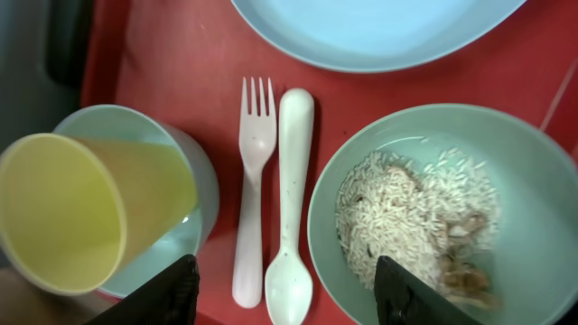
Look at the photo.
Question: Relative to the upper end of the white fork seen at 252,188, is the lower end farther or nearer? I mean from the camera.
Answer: farther

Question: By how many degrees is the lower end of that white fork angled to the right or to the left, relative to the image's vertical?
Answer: left by 4°

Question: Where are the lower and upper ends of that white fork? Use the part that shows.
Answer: 244,307 and 260,78

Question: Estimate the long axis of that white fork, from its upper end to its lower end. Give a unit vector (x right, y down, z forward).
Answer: [-0.08, 0.99, 0.12]

